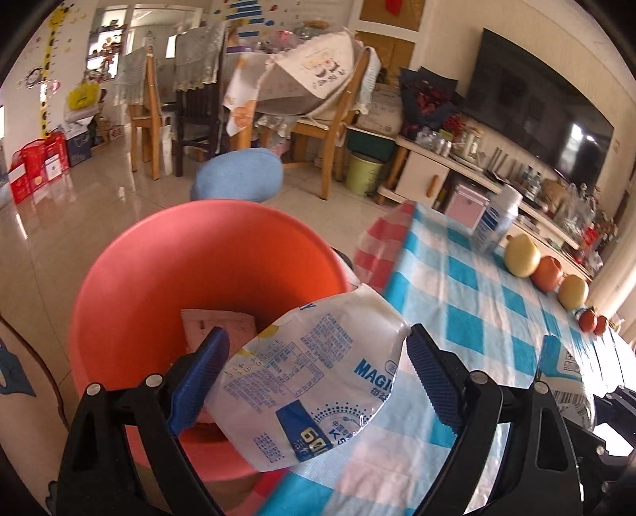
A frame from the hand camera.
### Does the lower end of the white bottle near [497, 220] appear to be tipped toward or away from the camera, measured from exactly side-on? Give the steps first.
Ends: lower [478, 251]; upper [514, 188]
Axis, upper to lower (right, down, forward): x=-0.23, y=0.76, z=0.60
Result: away

